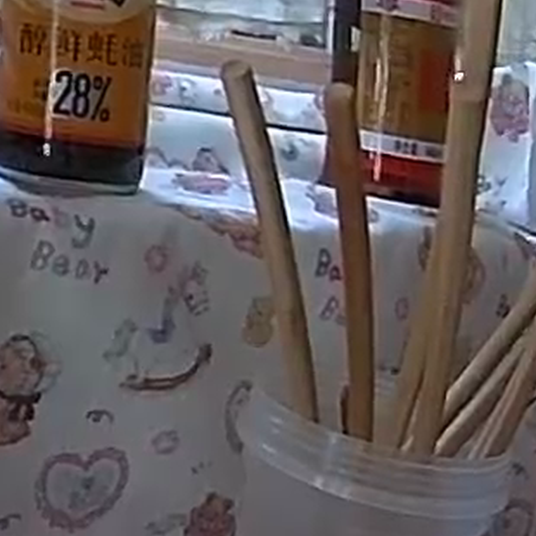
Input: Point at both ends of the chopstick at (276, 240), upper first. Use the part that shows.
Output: (232, 59) and (305, 424)
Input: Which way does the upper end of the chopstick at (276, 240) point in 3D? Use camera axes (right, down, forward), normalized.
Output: [-0.16, -0.76, -0.63]
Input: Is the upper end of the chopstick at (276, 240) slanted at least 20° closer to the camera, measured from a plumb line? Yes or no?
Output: Yes.
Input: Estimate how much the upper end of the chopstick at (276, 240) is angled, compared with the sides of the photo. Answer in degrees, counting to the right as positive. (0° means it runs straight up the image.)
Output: -11
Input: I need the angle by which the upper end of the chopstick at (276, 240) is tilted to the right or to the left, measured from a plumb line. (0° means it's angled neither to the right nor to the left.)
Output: Left by 18°.
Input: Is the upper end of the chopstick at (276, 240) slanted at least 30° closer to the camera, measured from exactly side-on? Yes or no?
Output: Yes.
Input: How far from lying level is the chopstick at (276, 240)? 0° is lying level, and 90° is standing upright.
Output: 54°.
